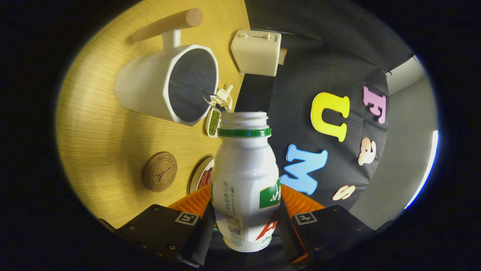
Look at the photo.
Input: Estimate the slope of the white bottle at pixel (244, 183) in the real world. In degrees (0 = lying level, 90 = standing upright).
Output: 13°
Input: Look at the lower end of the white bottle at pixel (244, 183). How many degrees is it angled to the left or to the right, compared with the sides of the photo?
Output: 2° right
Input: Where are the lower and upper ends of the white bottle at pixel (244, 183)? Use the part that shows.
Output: (247, 251) and (243, 112)
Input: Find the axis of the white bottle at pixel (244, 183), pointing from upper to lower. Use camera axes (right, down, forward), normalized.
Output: x=0.02, y=1.00, z=0.00
